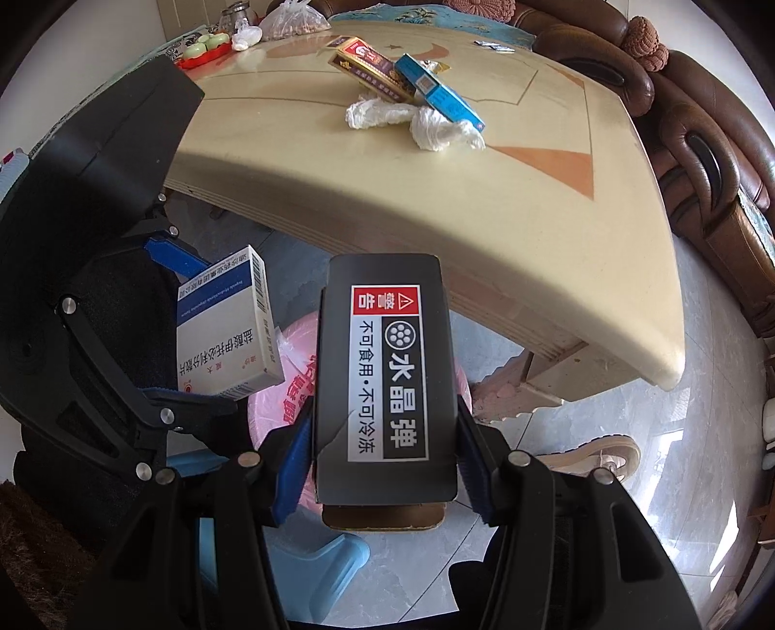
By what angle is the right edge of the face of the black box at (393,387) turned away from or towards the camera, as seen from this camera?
2 degrees away from the camera.
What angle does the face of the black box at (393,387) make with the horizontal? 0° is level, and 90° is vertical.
2 degrees.
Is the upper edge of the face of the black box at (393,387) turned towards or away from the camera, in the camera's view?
Away from the camera.
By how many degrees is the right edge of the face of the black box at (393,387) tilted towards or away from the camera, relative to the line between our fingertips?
0 degrees.
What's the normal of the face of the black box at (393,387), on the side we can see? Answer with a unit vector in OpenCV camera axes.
[0.01, -0.44, -0.90]
